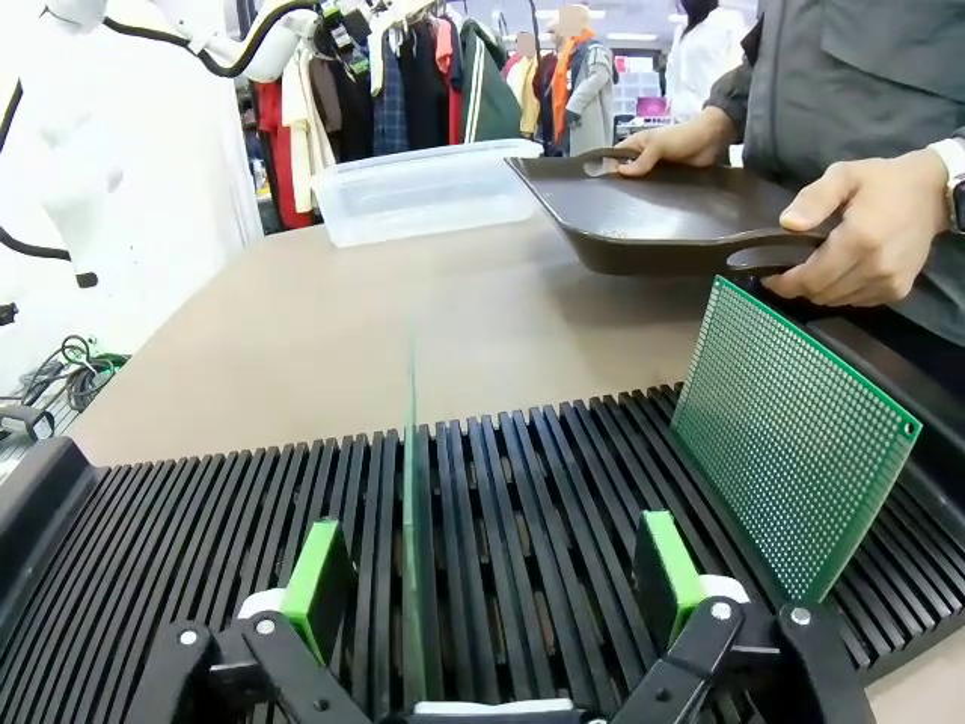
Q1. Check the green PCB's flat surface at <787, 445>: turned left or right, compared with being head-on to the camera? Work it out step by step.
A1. Normal (right, down, forward): x=-0.98, y=-0.07, z=-0.17
Result: Left

